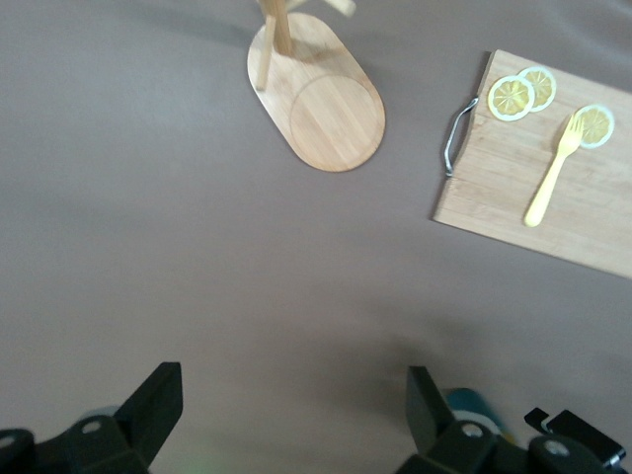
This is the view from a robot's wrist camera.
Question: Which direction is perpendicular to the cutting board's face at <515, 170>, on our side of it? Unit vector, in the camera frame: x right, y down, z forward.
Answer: x=0.02, y=0.19, z=-0.98

